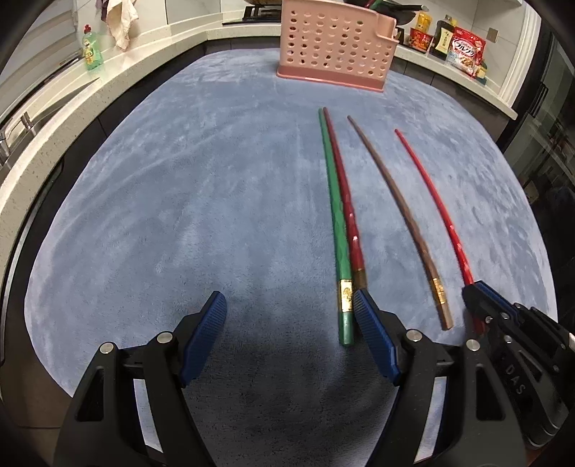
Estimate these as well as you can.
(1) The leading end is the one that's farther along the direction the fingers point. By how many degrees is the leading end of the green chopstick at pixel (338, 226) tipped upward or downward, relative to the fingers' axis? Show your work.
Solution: Ends: upper (320, 108); lower (346, 346)
Axis, lower to upper (right, down, forward): (0.03, -0.86, 0.51)
Fingers: (-0.01, -0.27, 0.96)
Result: 44 deg upward
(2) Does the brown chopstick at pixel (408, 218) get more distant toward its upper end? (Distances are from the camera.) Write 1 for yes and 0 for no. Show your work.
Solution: Ends: upper (348, 115); lower (448, 329)
Axis, lower to upper (right, down, forward): (-0.16, -0.86, 0.49)
Result: 1
